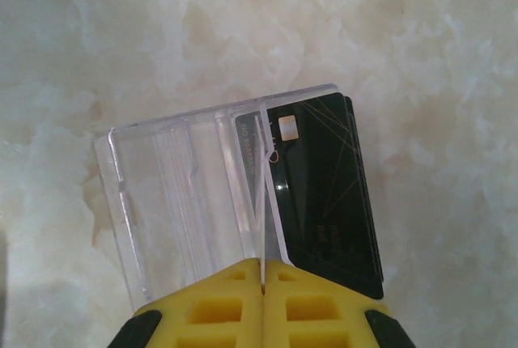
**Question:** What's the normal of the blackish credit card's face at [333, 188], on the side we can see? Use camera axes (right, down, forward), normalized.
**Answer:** x=-0.39, y=0.19, z=-0.90

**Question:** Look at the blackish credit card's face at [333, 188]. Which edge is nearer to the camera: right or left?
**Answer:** Right

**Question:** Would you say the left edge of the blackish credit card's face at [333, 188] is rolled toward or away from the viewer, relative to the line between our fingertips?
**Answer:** Away

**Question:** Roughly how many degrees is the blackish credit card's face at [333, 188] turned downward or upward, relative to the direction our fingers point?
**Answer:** 17 degrees up

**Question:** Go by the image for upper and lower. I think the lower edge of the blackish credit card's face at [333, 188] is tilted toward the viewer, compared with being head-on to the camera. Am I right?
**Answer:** No

